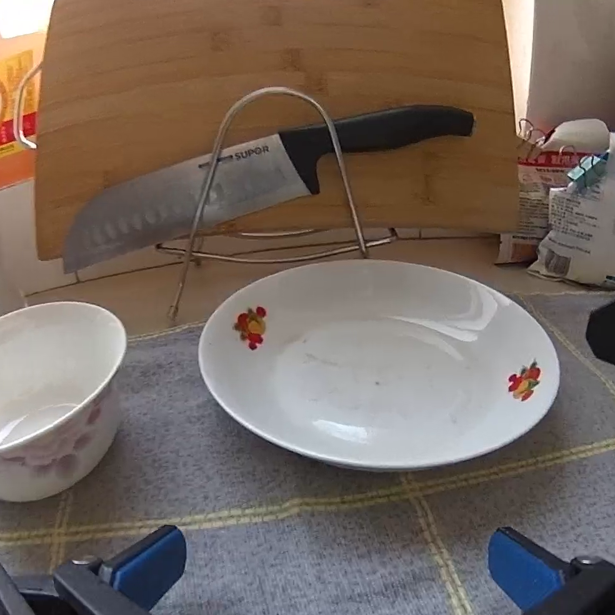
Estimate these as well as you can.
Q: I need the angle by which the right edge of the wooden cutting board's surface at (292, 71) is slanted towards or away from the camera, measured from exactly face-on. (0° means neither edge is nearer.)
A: away by 2°
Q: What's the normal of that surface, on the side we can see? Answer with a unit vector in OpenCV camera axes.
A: [0.07, 0.10, -0.99]
